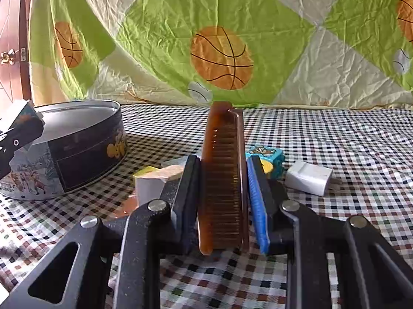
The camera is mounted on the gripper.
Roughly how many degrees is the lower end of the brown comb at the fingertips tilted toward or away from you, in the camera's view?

30° toward me

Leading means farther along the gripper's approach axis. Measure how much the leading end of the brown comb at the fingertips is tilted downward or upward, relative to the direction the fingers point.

30° upward

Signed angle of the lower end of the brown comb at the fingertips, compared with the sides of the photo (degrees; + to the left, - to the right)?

2

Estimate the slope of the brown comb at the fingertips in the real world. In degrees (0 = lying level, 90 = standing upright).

31°

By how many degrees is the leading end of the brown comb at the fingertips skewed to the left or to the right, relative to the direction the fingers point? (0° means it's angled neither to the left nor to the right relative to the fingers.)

2° to the right

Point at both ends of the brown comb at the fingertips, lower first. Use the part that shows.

(222, 255) and (226, 101)

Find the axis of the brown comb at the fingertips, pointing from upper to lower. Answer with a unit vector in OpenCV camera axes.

(-0.07, 0.84, -0.53)

